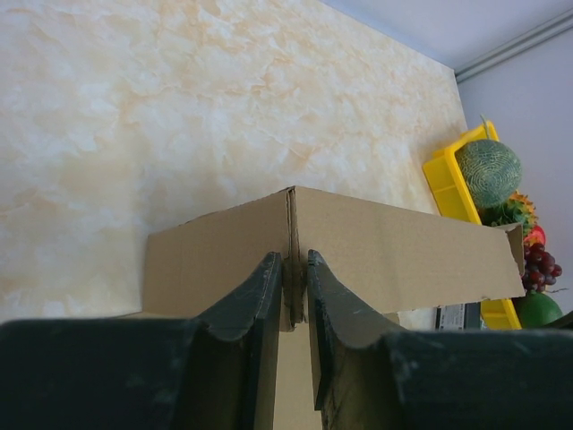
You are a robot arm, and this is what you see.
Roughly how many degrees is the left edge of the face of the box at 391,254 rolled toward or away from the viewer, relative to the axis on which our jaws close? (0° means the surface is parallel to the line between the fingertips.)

40 degrees toward

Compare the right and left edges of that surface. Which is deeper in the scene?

right

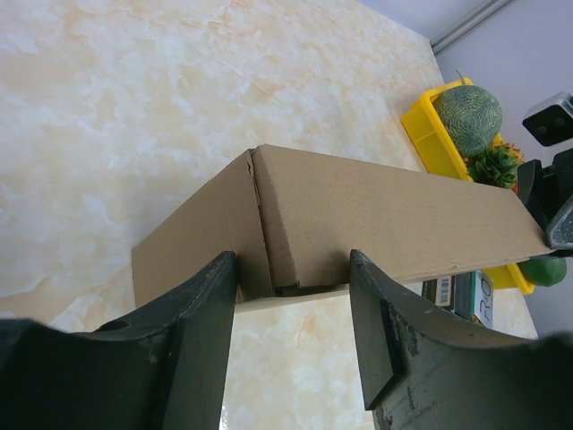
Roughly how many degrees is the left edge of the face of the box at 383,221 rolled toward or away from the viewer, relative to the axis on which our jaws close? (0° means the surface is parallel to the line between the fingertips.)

36 degrees toward

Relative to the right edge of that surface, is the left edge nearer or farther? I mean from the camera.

nearer

